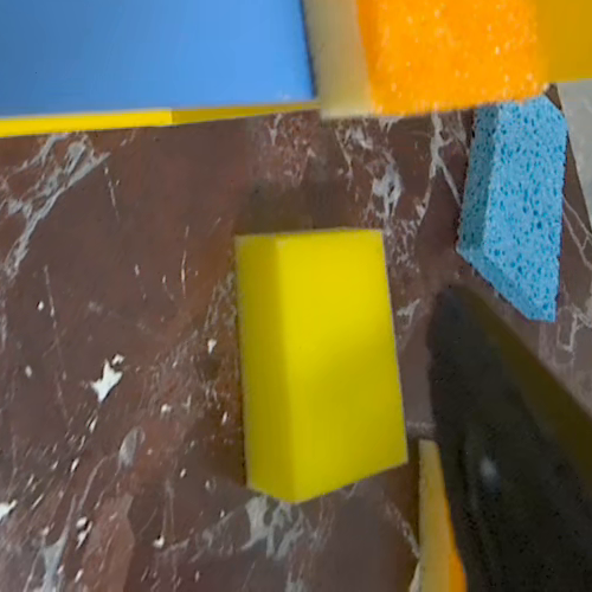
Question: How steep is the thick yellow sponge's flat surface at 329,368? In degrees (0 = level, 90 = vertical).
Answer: 1 degree

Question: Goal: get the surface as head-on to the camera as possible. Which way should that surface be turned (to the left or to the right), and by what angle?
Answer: turn it 51 degrees left

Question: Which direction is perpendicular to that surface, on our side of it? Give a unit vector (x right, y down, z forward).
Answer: (0.75, 0.04, -0.66)

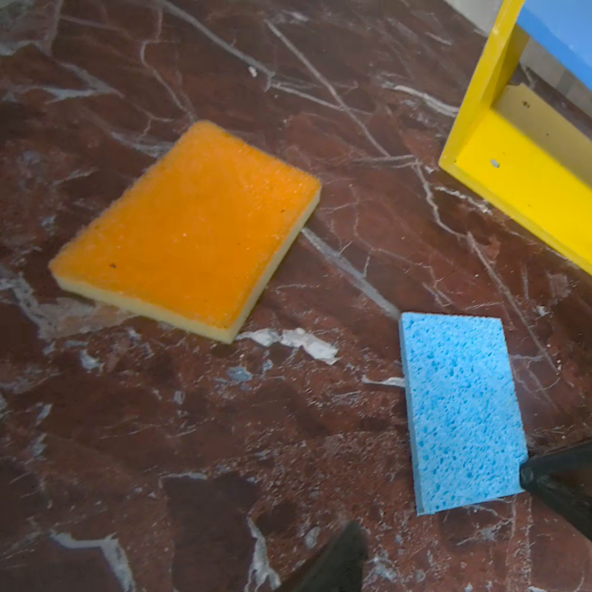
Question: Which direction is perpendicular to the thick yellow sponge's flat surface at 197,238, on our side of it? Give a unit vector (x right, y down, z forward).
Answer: (0.08, -0.48, -0.87)

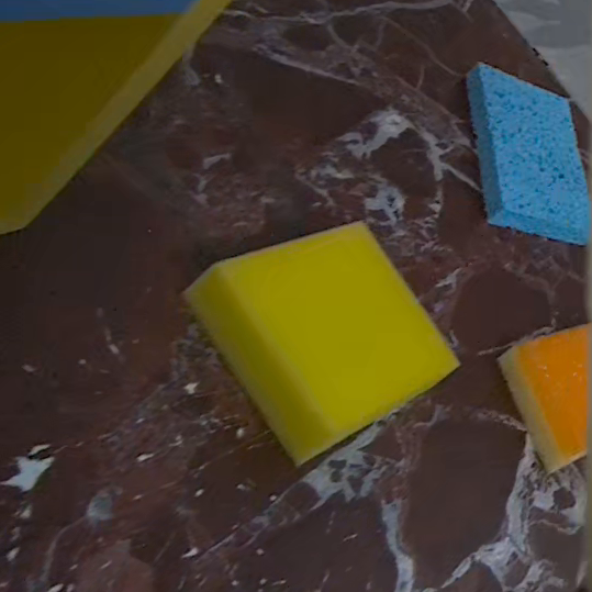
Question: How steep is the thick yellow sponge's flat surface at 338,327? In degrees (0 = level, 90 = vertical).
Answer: 0 degrees

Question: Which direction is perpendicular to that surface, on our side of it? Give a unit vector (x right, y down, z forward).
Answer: (0.44, -0.47, -0.77)

